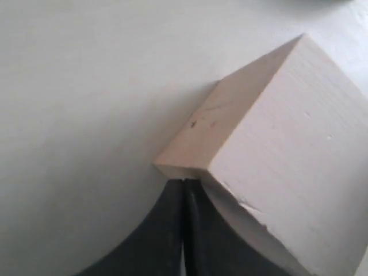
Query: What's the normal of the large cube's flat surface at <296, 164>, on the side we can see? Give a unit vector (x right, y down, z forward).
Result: [0.36, -0.08, -0.93]
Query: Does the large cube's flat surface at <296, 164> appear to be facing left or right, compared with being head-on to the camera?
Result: Right
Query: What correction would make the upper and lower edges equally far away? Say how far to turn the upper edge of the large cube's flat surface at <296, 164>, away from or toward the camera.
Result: Turn it 1° toward the camera
